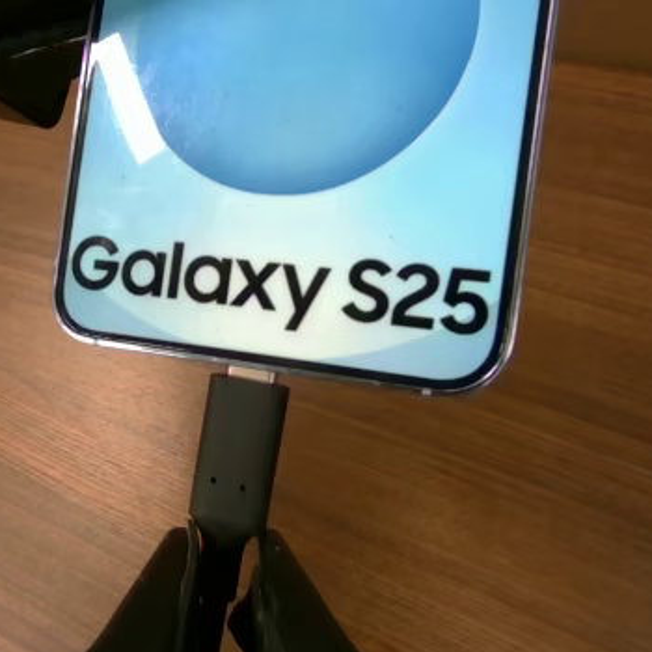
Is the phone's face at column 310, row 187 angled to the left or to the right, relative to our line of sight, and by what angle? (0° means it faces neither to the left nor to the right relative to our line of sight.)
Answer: 10 degrees to the left
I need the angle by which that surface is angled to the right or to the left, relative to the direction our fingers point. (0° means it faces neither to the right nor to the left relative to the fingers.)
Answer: 19 degrees to the left
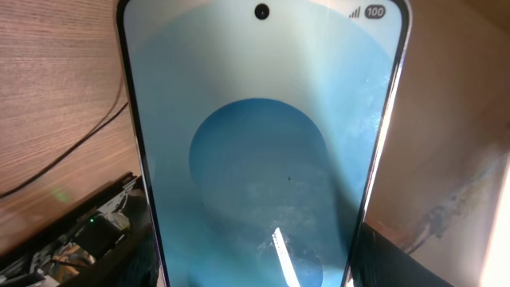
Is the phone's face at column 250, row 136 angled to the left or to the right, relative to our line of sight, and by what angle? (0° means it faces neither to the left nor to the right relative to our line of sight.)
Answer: 4 degrees to the left
